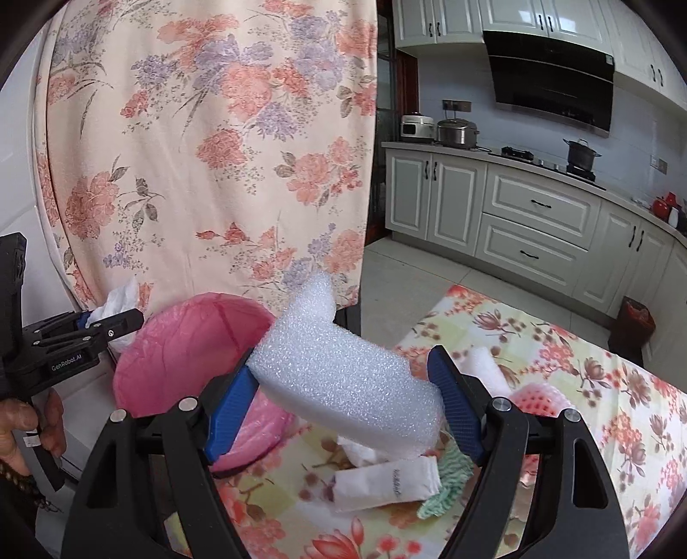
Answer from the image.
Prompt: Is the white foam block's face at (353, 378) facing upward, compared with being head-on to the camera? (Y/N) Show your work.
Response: Normal (right, down, forward): (0.09, -0.70, -0.71)
Result: Y

